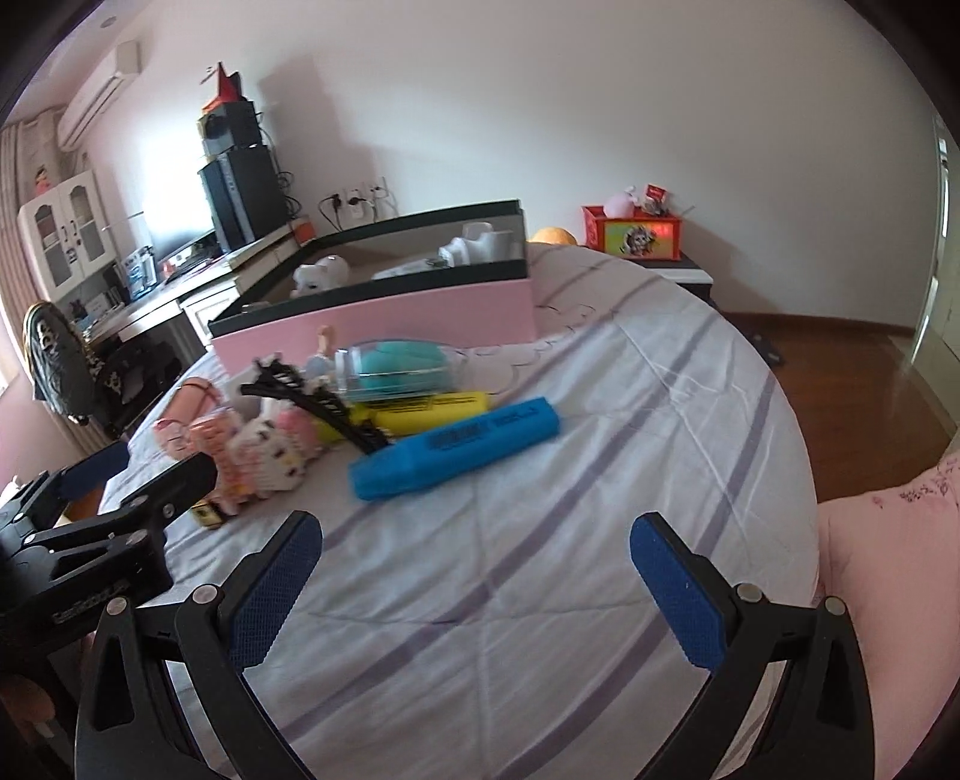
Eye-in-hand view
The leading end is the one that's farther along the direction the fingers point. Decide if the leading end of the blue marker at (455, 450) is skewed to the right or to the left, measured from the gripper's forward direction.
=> to the right
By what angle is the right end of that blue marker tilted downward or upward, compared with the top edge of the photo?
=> upward by 21 degrees
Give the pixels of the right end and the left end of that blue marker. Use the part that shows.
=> (555, 409) and (354, 488)
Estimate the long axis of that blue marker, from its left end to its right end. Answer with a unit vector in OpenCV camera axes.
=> x=0.91, y=-0.33, z=0.23
